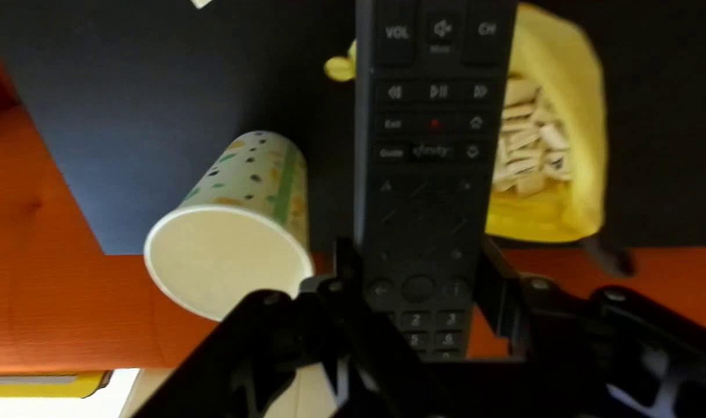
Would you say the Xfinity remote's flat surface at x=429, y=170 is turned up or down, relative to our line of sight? Down
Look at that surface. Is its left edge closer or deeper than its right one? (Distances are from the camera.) Closer
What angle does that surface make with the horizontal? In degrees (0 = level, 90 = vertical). 19°
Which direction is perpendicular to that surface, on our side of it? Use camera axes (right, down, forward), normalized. [0.09, 0.34, -0.93]
